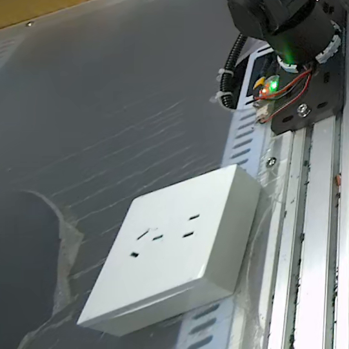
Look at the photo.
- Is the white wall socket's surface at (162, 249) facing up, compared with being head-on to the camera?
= Yes
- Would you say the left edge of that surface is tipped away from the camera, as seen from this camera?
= Yes
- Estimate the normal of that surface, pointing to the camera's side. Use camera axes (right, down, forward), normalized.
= x=-0.60, y=-0.51, z=-0.62
